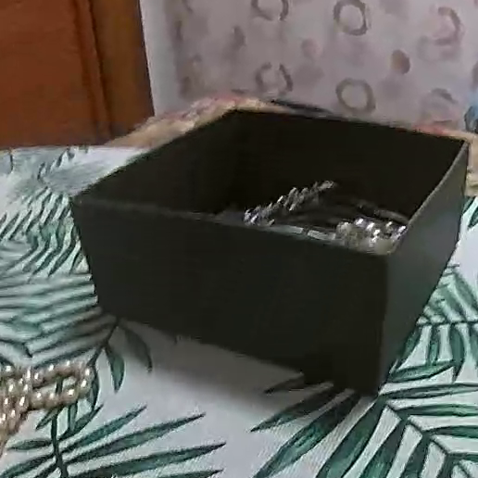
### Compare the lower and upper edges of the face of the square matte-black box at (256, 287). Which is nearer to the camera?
upper

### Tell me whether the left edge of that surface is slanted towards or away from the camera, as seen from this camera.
away

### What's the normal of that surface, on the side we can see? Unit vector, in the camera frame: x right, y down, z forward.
[-0.50, 0.46, -0.73]

